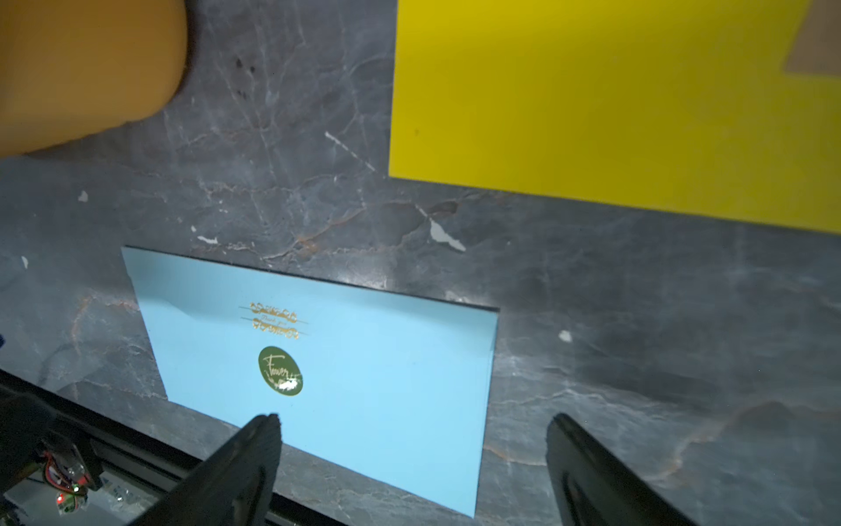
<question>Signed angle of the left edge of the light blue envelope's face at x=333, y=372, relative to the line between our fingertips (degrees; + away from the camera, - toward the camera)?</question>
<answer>19</answer>
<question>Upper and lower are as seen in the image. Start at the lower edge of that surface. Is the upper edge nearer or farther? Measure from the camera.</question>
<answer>Nearer</answer>
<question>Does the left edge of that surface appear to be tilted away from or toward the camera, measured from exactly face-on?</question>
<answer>Away</answer>
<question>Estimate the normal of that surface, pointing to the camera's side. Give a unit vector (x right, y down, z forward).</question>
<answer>(-0.30, 0.33, -0.90)</answer>
